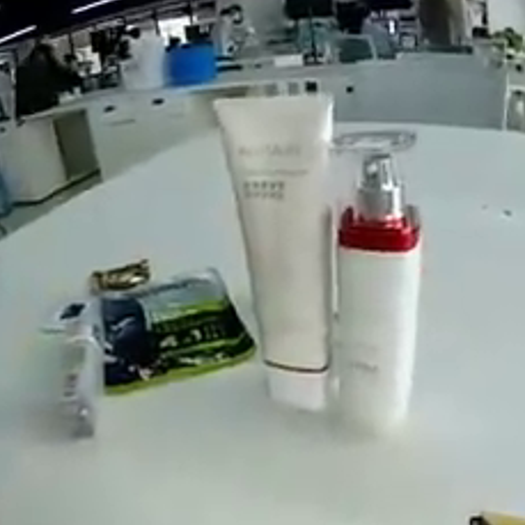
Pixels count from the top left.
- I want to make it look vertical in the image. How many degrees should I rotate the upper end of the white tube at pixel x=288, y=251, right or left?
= turn it right by 6 deg
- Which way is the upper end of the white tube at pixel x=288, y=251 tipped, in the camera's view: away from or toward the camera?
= toward
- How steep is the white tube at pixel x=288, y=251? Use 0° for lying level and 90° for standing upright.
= 87 deg
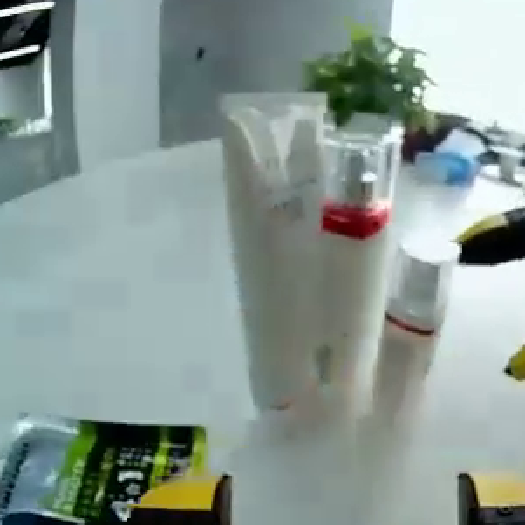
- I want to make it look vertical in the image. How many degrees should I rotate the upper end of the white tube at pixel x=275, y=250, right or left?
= turn it right by 2 deg
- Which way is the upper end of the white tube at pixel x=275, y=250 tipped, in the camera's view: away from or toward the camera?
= toward
